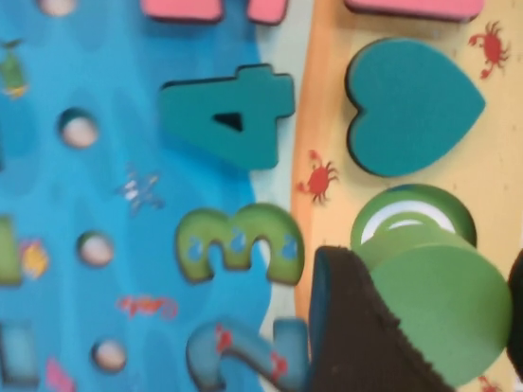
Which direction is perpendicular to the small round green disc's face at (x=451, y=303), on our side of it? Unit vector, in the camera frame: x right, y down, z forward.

(0.00, 0.27, -0.96)

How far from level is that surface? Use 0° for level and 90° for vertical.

6 degrees

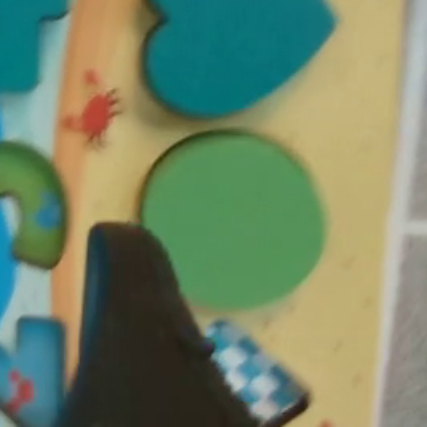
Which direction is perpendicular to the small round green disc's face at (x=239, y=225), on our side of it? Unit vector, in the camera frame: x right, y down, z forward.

(0.09, 0.24, -0.97)

